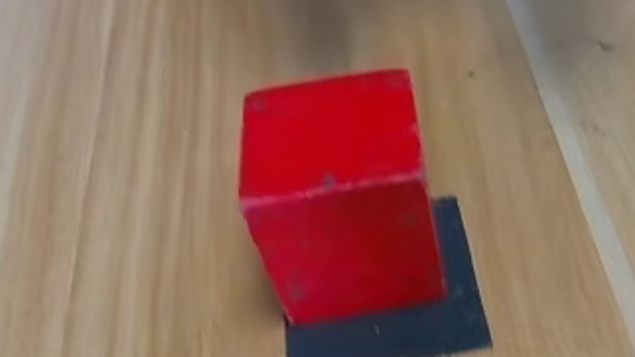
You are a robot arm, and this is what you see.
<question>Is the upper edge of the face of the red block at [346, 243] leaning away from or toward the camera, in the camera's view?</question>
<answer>Toward the camera.</answer>
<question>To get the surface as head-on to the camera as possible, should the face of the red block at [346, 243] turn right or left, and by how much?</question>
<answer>Turn it 3° left.</answer>
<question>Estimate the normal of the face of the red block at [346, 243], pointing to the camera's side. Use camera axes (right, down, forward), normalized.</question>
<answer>x=0.01, y=0.61, z=-0.79</answer>
